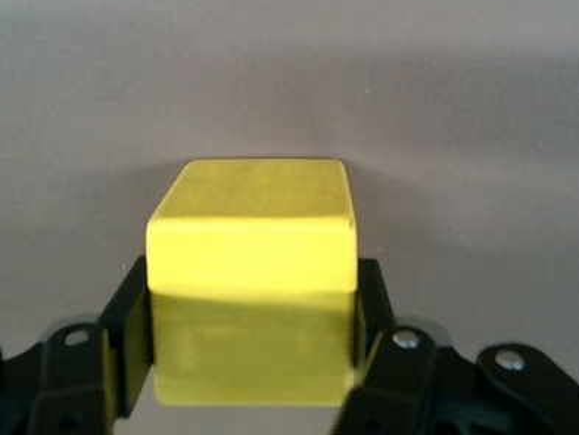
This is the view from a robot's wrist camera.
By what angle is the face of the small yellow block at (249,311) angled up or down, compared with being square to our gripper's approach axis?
0 degrees.

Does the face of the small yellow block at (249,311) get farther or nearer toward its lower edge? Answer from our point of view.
Farther.

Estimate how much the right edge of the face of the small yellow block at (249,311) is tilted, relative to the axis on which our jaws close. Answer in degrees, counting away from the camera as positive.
-1

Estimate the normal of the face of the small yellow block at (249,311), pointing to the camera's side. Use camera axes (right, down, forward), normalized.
x=-0.02, y=0.34, z=-0.94

